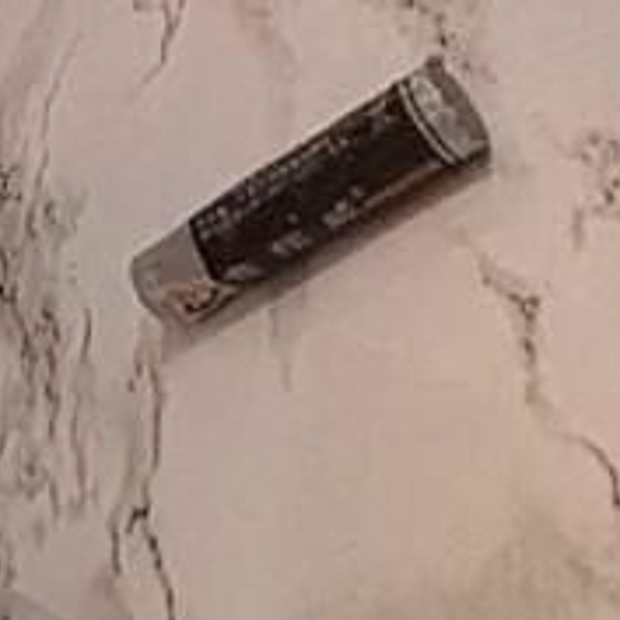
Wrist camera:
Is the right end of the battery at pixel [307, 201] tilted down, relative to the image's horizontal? Nope
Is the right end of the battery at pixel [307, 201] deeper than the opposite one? Nope
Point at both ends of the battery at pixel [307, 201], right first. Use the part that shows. [473, 103] and [145, 302]
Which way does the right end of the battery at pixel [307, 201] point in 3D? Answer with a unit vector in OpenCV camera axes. [0.78, -0.44, -0.45]
